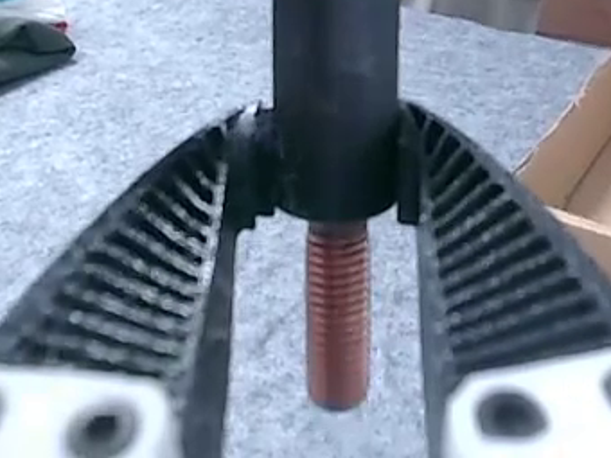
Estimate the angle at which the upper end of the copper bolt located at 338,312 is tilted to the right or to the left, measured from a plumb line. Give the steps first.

Ends: upper 336,222; lower 340,410
Axis, lower to upper (right, down, forward): (-0.04, -0.90, -0.44)
Up: (-0.14, -0.79, -0.60)
Result: right by 6 degrees

